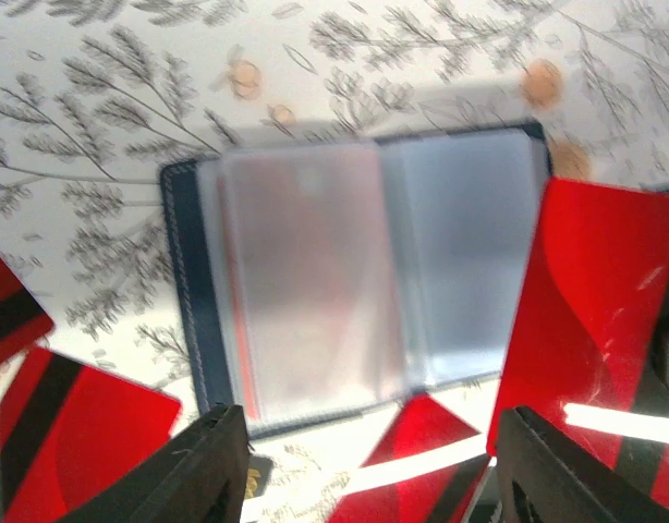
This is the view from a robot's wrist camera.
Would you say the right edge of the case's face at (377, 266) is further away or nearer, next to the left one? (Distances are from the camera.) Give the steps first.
Normal (right, down, forward): (0.21, -0.01, -0.98)
Result: further away
